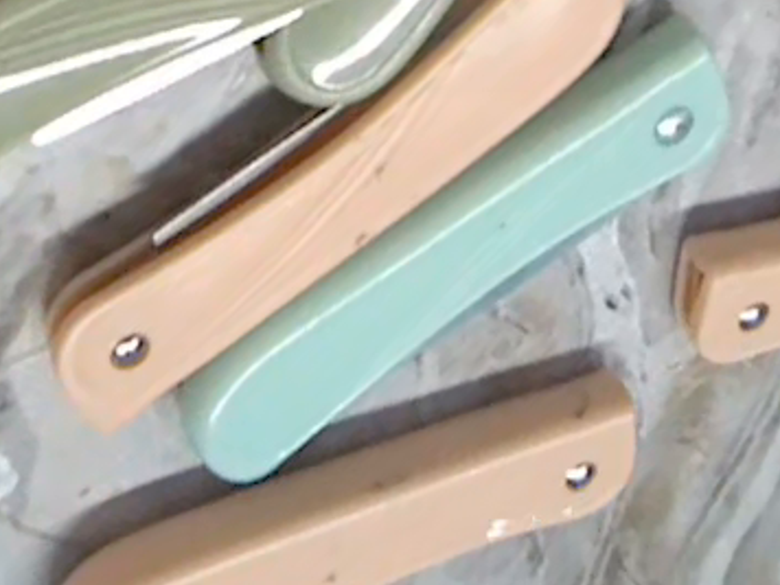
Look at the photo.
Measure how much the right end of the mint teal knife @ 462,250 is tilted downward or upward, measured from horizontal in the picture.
36° up

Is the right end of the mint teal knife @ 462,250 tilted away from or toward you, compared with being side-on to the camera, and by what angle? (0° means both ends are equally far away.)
3° away

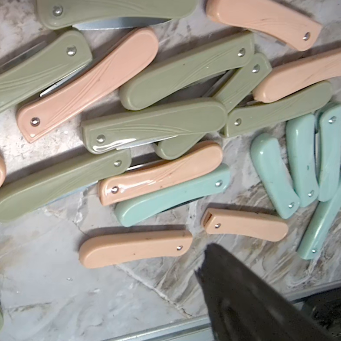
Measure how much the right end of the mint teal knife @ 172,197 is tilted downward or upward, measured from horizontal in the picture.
20° up

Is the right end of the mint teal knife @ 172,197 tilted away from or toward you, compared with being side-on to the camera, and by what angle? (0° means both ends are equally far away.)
27° away

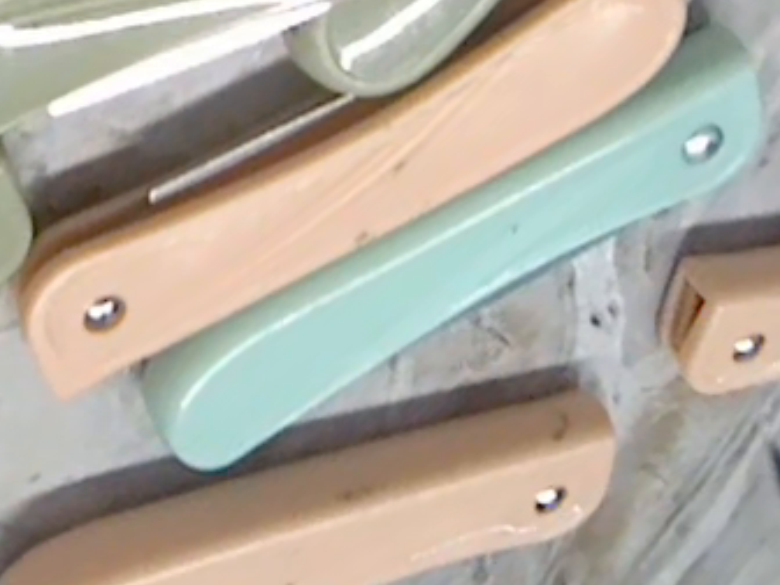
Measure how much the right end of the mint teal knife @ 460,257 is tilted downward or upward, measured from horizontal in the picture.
29° up

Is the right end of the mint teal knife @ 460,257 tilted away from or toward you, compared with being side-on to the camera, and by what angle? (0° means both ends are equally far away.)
12° away

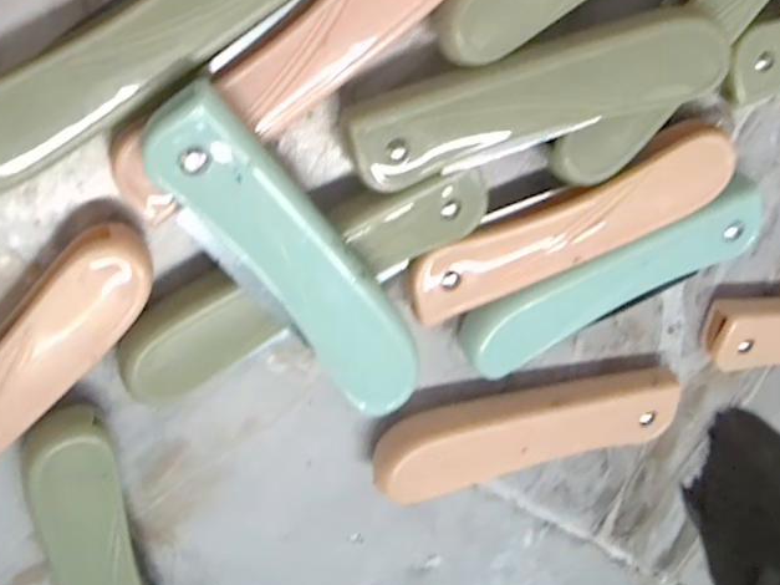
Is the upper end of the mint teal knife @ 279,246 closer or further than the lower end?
closer

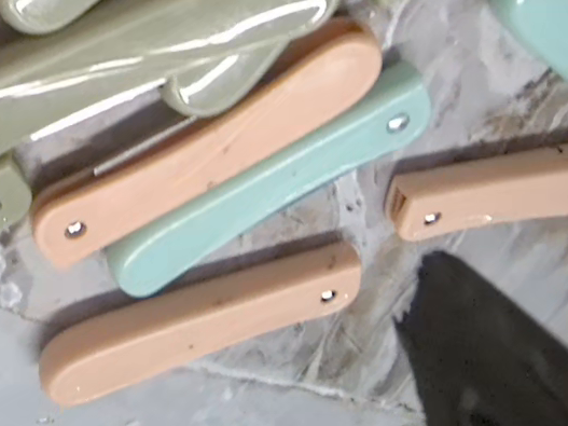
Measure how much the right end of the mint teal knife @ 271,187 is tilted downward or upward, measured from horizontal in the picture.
30° up

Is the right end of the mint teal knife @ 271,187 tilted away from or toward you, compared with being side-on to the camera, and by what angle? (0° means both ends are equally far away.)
5° away

